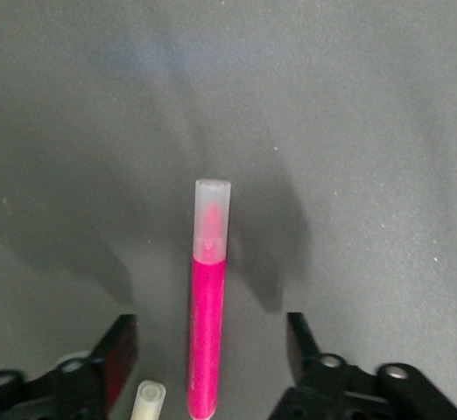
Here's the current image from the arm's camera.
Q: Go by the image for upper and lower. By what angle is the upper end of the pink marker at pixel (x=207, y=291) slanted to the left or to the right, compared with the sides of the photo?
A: 3° to the right.
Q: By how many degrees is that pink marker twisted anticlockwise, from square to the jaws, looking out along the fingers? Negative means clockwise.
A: -5
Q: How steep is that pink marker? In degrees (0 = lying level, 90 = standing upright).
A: 3°.
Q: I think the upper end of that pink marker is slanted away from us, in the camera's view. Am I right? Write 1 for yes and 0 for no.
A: 0
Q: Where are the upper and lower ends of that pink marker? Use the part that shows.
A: (x=212, y=179) and (x=200, y=419)
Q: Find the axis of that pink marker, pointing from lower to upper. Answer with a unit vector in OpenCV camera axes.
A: [0.06, -0.96, -0.26]
